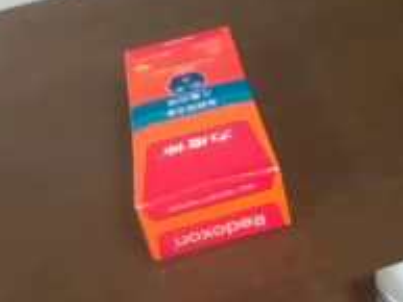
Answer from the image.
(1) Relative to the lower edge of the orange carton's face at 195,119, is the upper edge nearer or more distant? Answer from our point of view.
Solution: more distant
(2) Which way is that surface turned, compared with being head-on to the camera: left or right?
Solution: left
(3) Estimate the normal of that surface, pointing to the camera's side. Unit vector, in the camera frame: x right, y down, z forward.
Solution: x=-0.22, y=-0.75, z=-0.62
